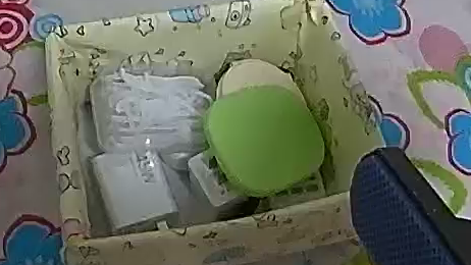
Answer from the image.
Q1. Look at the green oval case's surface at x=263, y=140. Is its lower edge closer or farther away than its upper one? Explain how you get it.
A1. Normal (right, down, forward): [0.49, -0.47, -0.73]
Result: closer

